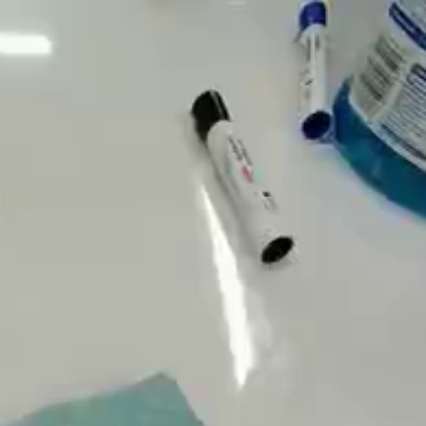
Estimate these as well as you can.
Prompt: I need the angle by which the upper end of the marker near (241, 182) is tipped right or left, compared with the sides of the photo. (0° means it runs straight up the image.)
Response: 25 degrees left.

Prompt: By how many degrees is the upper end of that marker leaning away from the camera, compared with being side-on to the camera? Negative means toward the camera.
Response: 41

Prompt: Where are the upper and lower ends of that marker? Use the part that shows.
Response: (200, 96) and (278, 261)

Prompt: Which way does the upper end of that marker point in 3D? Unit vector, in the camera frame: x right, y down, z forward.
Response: (-0.37, -0.68, 0.63)

